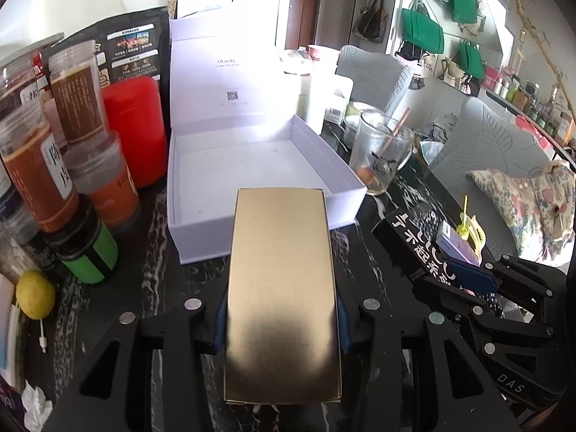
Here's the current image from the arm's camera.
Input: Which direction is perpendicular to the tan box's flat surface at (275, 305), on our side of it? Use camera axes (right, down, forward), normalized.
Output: (0.06, -0.51, -0.86)
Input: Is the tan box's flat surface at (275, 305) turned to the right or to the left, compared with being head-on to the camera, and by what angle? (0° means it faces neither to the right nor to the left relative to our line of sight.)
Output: 1 degree to the right.
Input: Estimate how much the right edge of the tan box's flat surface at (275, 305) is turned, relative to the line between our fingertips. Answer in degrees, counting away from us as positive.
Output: 1
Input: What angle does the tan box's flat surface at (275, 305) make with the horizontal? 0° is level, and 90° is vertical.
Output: 12 degrees.
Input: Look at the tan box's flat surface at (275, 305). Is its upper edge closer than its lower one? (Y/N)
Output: N
